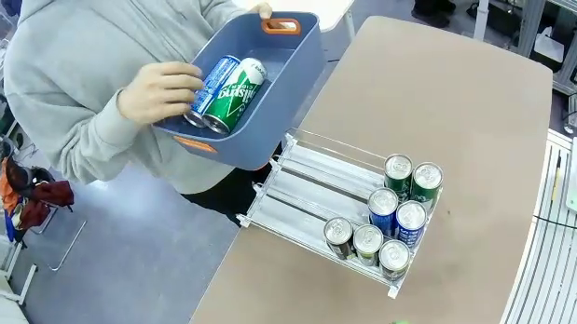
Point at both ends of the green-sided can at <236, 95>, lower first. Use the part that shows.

<214, 130> and <259, 61>

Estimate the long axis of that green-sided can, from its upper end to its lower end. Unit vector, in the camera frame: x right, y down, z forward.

(-0.45, 0.84, -0.30)

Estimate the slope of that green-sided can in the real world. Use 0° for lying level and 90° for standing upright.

2°

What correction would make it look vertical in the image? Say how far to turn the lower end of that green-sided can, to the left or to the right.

Turn it right by 33°

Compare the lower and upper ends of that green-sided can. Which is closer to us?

Lower

